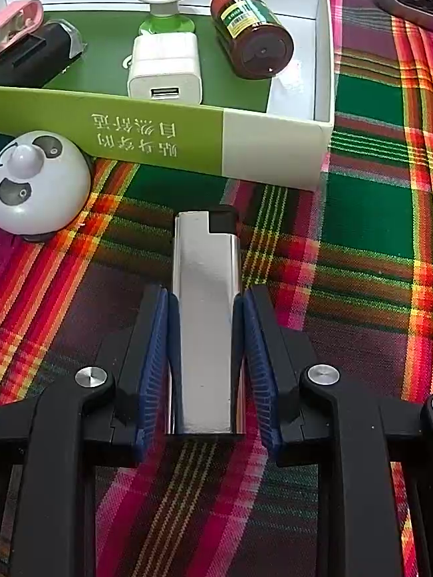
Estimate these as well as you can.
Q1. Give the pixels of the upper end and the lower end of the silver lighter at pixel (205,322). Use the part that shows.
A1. (204,207) and (206,436)

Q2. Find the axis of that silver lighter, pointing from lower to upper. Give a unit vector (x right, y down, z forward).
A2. (-0.02, -0.93, 0.37)

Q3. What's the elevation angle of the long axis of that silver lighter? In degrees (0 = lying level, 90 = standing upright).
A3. 3°

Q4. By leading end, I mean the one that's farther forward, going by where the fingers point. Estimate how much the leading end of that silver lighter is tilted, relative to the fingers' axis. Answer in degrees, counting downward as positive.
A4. -40

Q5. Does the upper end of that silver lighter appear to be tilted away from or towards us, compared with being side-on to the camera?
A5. Away

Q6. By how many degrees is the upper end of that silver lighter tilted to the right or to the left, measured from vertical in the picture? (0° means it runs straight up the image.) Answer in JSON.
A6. {"direction": "none", "degrees": 0}

